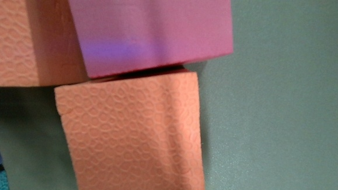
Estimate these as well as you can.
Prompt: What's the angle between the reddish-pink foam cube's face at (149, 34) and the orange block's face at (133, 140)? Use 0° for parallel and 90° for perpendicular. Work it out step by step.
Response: Normal (right, down, forward): x=0.03, y=0.15, z=-0.99
Other normal: x=0.02, y=0.08, z=-1.00
Result: 5 deg

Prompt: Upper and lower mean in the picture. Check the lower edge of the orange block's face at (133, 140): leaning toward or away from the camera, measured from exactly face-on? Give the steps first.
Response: Normal (right, down, forward): x=0.02, y=0.08, z=-1.00
Result: away from the camera

